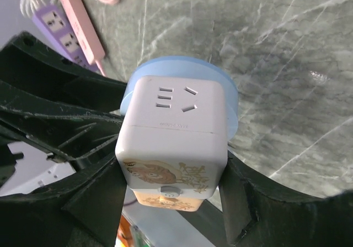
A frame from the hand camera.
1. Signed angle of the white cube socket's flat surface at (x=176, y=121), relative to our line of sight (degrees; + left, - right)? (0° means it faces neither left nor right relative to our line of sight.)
-2
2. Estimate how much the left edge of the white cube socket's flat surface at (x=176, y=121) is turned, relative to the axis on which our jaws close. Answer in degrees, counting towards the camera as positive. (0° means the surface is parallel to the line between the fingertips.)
3
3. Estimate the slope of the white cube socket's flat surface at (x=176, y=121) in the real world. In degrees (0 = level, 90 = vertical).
79 degrees
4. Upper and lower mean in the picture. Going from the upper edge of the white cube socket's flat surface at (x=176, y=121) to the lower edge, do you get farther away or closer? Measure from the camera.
closer
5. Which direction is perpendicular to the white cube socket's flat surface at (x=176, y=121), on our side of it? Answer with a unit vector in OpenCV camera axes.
[0.02, -0.61, -0.79]
